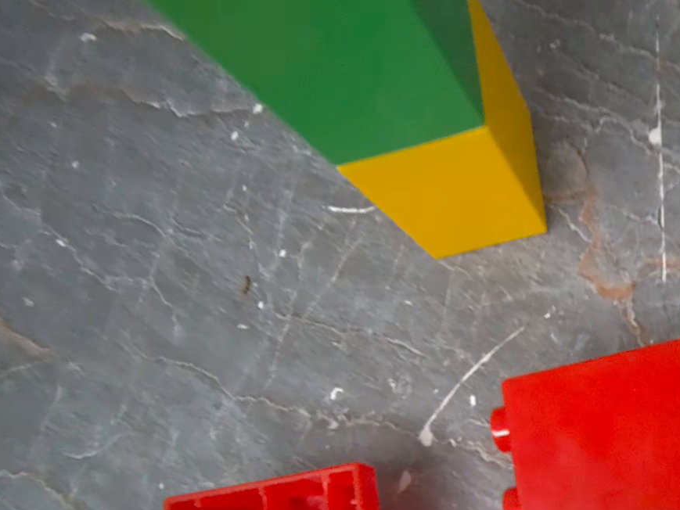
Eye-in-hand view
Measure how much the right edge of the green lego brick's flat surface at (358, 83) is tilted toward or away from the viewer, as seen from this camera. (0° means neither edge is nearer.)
3 degrees away.
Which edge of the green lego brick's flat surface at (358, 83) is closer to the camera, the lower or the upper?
Upper.
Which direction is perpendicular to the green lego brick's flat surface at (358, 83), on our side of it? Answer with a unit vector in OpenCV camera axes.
x=0.07, y=0.91, z=-0.41
